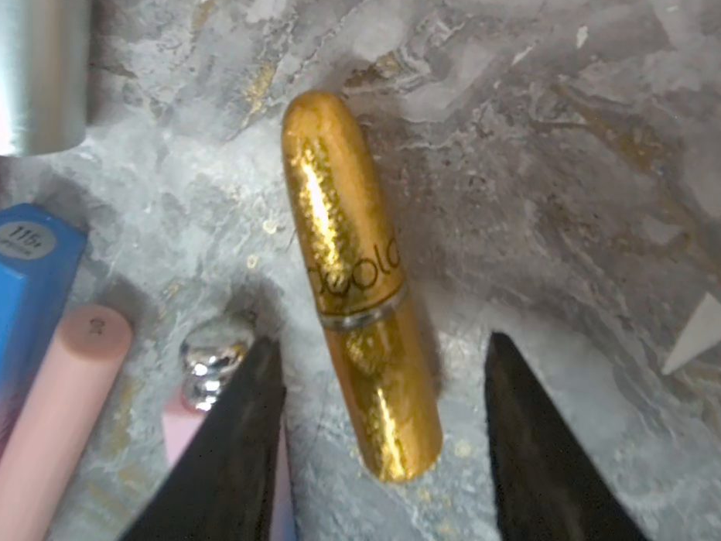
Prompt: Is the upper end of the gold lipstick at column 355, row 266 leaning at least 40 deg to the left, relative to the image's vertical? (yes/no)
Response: no

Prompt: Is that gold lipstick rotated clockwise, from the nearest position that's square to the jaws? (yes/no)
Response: no

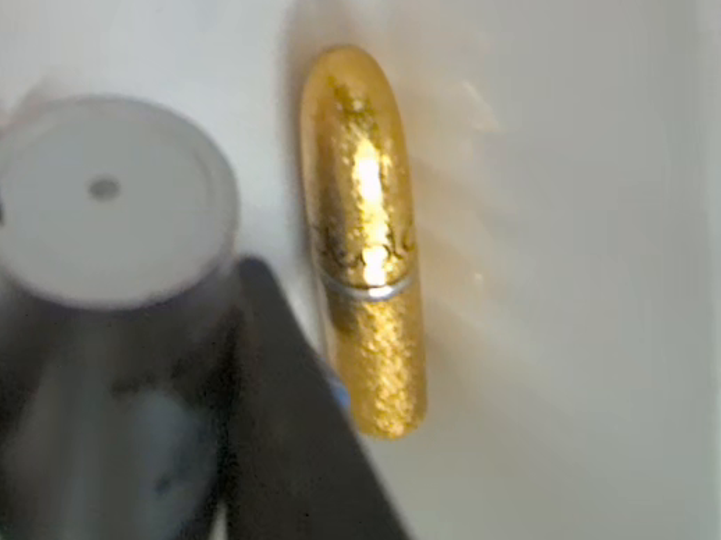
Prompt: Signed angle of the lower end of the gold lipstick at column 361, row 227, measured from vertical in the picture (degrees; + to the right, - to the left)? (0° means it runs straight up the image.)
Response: 8

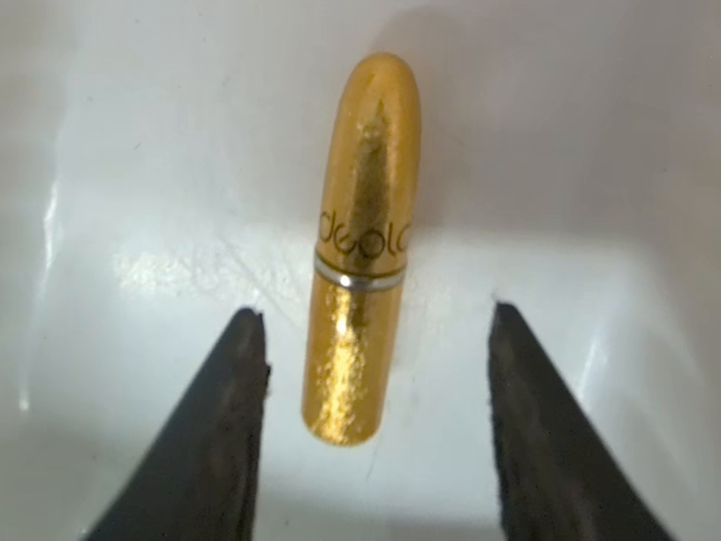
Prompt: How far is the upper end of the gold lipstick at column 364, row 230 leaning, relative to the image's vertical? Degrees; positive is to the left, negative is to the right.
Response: -6

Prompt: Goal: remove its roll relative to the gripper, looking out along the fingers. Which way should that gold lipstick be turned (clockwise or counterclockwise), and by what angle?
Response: turn it counterclockwise by 7 deg

